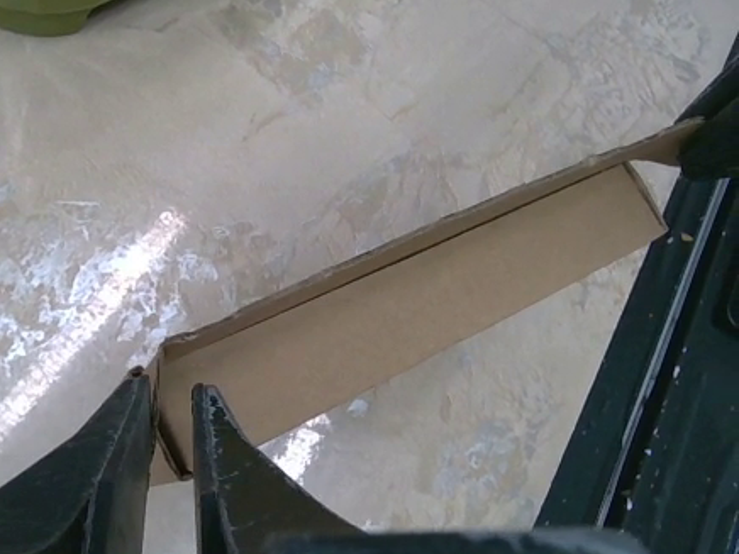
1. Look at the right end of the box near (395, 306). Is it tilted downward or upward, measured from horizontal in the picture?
up
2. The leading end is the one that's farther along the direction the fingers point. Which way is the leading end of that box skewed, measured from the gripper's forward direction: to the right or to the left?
right
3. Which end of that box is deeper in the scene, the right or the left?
right
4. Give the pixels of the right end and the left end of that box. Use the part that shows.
(725, 163) and (127, 421)
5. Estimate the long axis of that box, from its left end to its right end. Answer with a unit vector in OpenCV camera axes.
x=0.79, y=-0.33, z=0.52
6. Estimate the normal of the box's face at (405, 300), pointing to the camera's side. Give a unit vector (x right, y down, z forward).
x=0.49, y=-0.18, z=-0.85
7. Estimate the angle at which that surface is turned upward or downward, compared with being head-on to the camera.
10 degrees up
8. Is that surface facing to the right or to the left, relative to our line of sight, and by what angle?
33 degrees right
